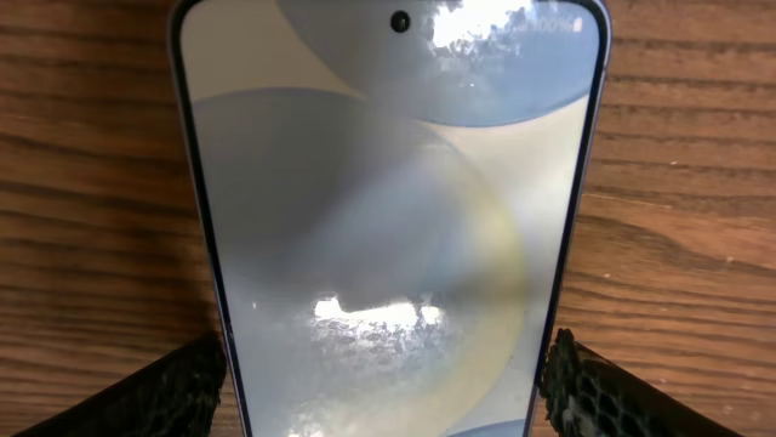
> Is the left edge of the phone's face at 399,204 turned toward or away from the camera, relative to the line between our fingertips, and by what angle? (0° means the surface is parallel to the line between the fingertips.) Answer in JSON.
{"direction": "toward", "degrees": 5}
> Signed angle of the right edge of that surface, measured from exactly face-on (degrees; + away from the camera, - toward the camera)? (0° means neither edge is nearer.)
7
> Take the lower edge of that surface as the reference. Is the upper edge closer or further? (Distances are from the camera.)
Closer
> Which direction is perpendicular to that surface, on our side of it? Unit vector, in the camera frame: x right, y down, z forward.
(0.09, 0.38, -0.92)
